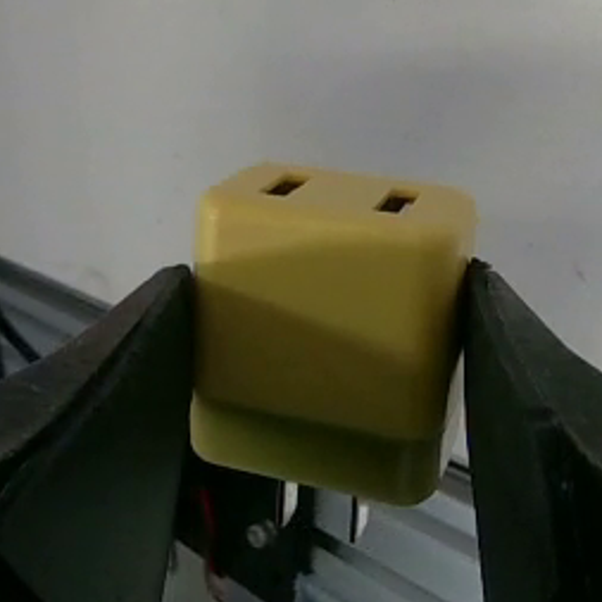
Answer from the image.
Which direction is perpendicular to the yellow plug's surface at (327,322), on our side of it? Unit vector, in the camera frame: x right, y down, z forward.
[-0.28, 0.29, -0.92]
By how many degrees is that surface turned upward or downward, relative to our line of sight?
Downward by 19°
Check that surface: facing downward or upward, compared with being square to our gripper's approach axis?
Upward
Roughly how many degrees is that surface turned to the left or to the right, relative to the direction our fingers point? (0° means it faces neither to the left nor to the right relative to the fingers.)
To the left by 15°
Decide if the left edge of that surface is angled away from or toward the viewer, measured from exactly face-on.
Away from the viewer
